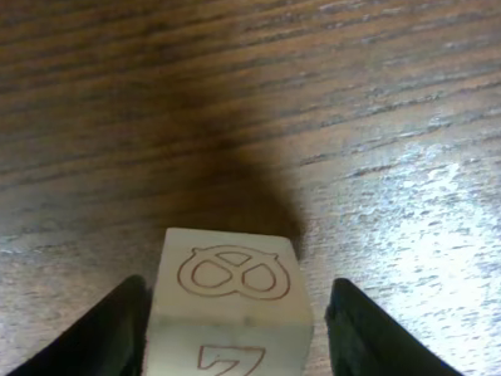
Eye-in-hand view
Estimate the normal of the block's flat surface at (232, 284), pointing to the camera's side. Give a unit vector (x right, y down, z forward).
(0.13, -0.88, -0.46)
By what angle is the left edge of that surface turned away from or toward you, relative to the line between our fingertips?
toward me by 7 degrees
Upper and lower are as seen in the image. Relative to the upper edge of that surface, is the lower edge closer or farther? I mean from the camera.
closer
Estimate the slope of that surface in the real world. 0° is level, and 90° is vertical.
89 degrees
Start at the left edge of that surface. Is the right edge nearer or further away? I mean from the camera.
further away
